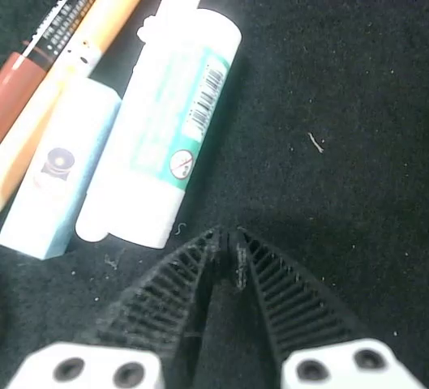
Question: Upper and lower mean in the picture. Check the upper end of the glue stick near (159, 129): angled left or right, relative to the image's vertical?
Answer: right

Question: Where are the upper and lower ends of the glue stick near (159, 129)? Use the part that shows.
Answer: (206, 6) and (112, 248)

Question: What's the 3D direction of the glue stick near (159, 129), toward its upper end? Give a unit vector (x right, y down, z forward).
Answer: [0.34, -0.94, 0.04]

